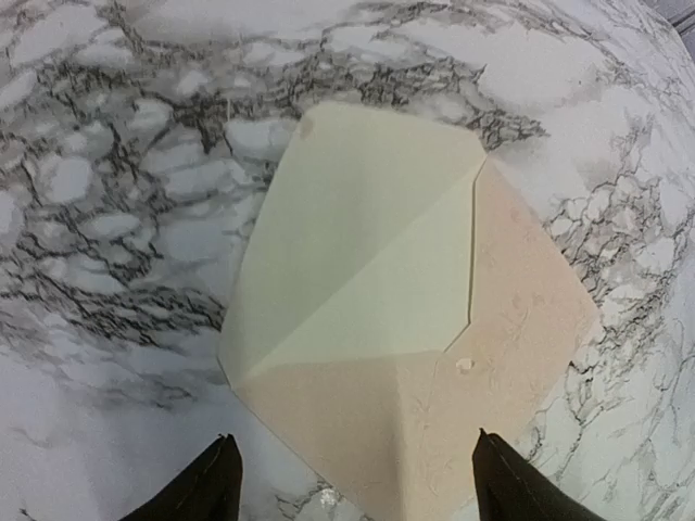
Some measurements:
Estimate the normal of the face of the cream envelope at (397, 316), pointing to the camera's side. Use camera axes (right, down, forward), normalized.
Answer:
x=0.25, y=-0.18, z=-0.95
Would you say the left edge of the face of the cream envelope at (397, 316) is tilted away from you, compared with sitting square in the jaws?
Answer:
no
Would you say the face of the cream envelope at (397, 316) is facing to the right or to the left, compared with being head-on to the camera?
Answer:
to the right
